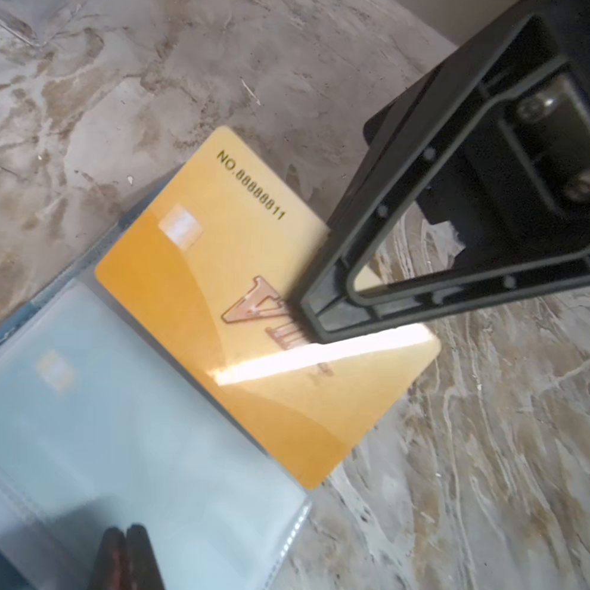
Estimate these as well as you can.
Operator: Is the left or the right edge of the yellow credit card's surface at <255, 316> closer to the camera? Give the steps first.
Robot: Normal (right, down, forward): [0.37, -0.06, -0.93]
Result: the left edge
